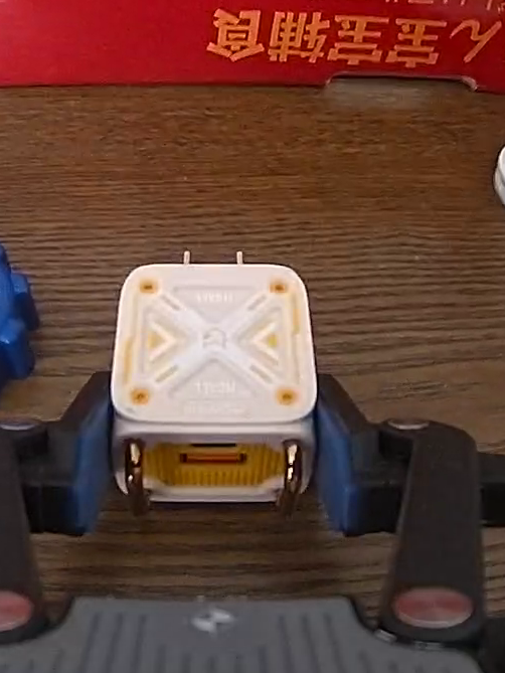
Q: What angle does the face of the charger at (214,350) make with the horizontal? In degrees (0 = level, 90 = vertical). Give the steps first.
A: Normal (right, down, forward): x=0.03, y=-0.65, z=-0.76
Up: x=0.08, y=-0.60, z=-0.80
Result: 5°
